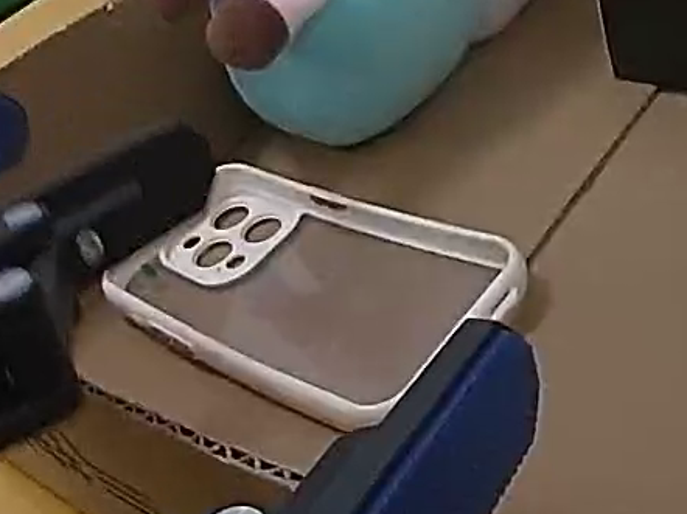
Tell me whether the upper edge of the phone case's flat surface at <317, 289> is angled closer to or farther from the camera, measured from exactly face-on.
farther

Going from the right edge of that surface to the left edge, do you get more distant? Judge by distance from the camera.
yep

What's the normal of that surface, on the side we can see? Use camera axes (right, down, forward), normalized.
x=-0.34, y=-0.77, z=-0.55

